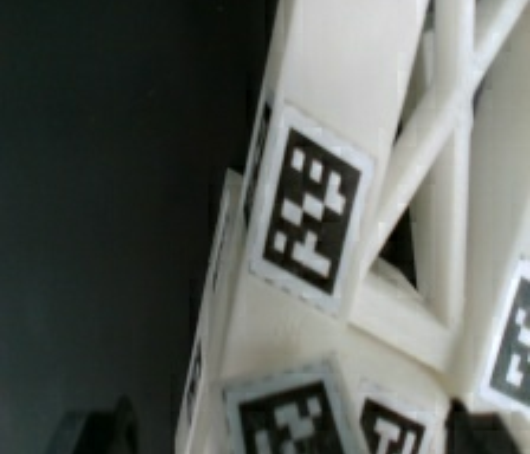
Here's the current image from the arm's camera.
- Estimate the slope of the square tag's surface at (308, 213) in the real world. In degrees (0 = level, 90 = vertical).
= 1°
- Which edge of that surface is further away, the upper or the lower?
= The lower edge
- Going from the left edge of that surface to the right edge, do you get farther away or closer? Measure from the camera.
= Farther away
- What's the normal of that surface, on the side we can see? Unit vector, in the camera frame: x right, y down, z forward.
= [0.11, 0.28, -0.95]
